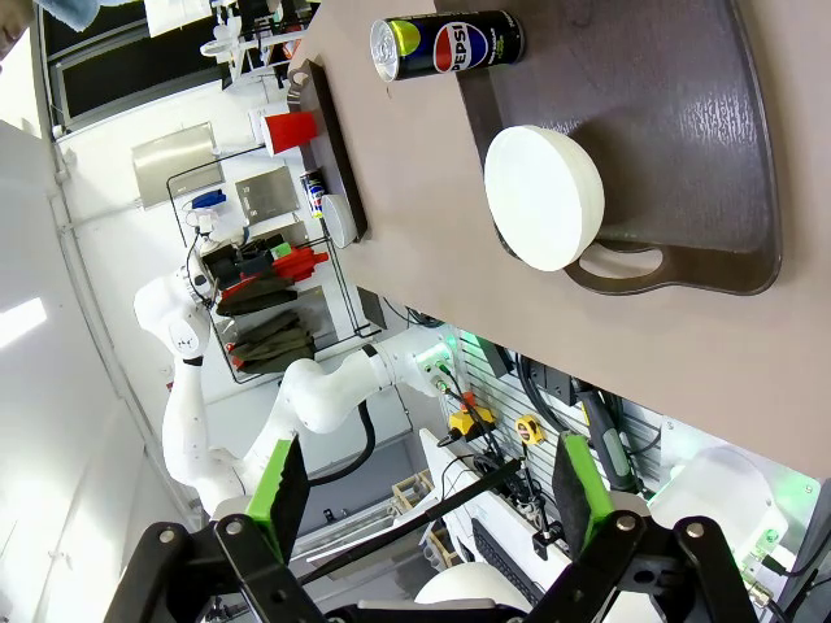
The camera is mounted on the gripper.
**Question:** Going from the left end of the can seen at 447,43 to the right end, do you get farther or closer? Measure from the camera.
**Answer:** farther

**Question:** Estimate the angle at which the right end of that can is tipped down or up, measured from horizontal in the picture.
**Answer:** up by 6°

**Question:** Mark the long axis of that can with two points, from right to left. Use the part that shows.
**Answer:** 523,38 and 371,53

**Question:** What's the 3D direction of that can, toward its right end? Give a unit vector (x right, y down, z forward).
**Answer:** (0.93, -0.29, 0.23)

